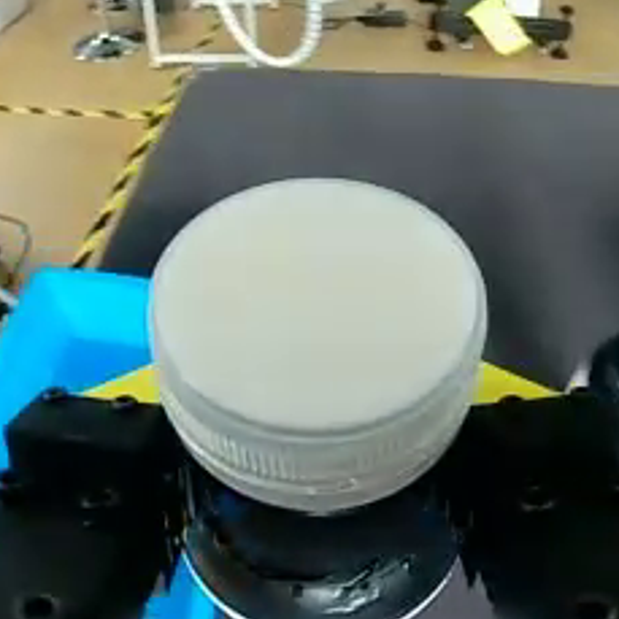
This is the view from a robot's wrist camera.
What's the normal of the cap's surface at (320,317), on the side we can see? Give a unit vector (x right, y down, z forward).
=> [-0.04, -0.46, -0.88]
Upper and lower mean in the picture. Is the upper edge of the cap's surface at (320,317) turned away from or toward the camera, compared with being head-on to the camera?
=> away from the camera
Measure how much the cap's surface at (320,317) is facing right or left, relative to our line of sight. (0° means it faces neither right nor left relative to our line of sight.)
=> 1° left
